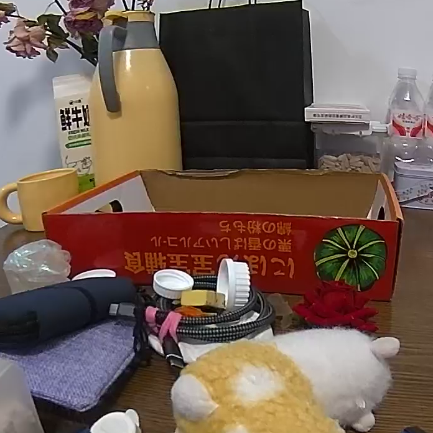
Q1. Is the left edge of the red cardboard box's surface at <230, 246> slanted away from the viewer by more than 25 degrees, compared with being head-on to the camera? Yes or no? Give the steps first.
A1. Normal (right, down, forward): [-0.27, 0.30, -0.92]
Result: no

